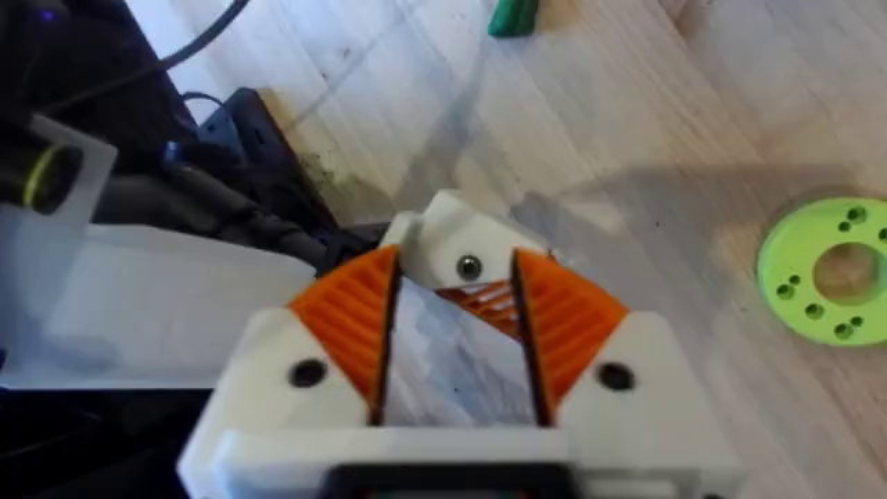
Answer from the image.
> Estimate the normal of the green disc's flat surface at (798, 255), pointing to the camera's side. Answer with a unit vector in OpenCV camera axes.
x=-0.34, y=0.13, z=-0.93
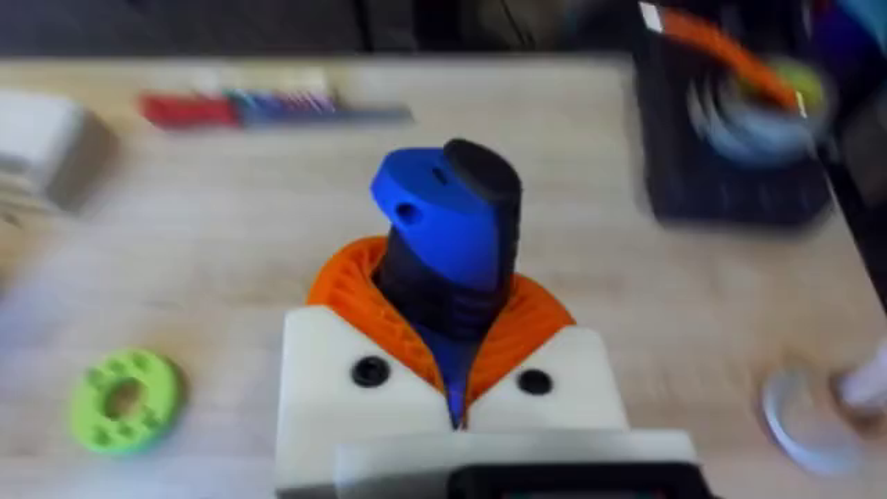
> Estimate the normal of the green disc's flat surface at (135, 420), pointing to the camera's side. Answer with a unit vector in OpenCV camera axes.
x=0.02, y=-0.44, z=-0.90
